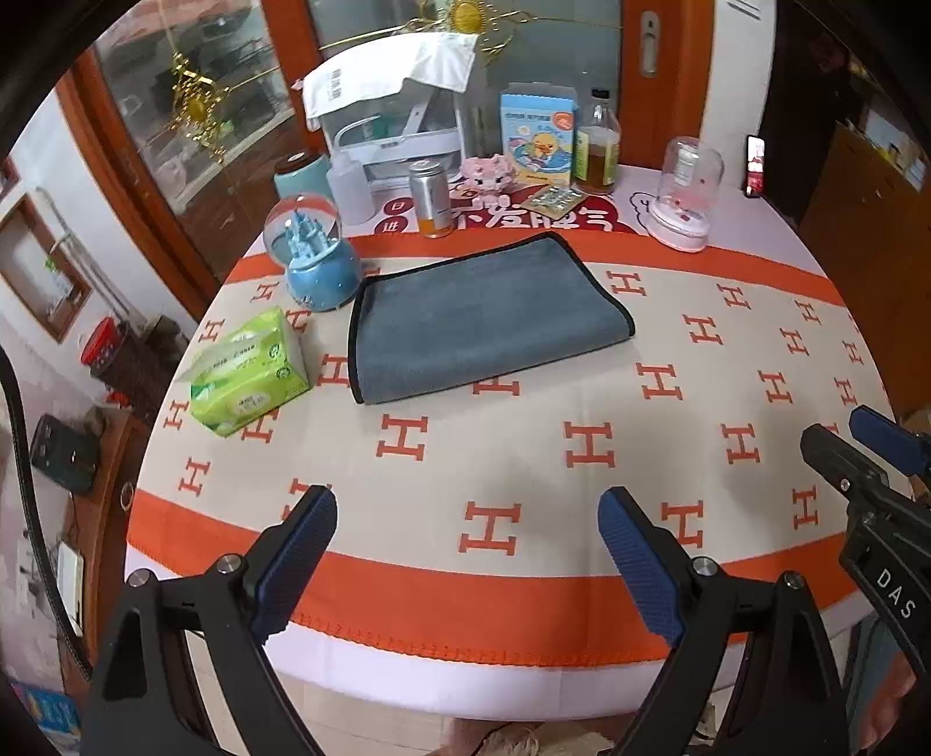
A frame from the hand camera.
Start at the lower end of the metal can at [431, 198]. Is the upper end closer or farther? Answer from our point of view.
Closer

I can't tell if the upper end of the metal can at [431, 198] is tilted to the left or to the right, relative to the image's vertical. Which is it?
To the left

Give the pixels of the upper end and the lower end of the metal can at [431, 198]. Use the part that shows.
[424, 158] and [438, 237]

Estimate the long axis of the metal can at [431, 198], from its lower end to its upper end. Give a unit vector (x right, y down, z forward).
[-0.10, -0.64, -0.77]

